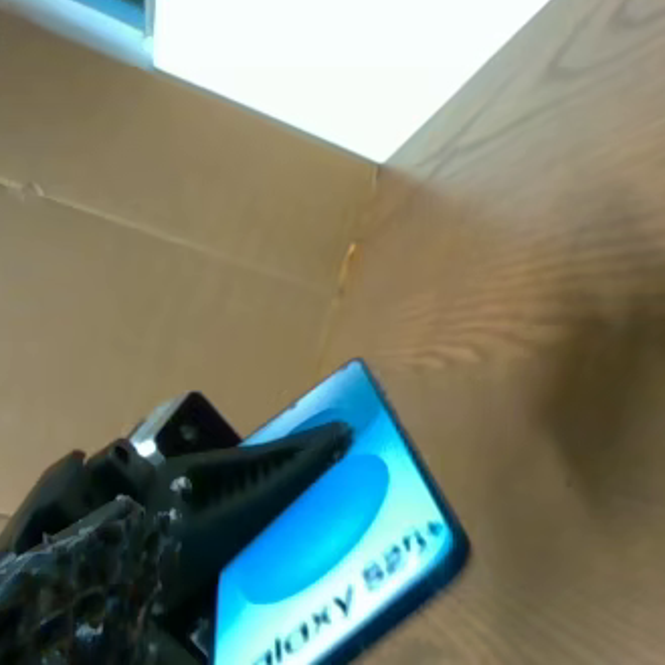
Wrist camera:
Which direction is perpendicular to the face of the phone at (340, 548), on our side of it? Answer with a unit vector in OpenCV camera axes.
(-0.59, -0.75, -0.30)
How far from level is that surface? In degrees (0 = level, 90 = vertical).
32°
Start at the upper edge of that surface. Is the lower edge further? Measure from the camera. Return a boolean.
false
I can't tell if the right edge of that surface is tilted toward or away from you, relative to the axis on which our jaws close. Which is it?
toward me
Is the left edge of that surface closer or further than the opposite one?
further
